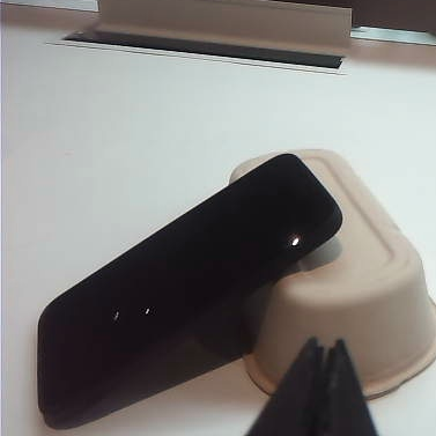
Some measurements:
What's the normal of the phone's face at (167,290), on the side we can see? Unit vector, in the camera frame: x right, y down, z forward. (-0.50, -0.61, -0.61)
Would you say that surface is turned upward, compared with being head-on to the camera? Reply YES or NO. YES
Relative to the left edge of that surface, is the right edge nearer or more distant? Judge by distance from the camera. Nearer.
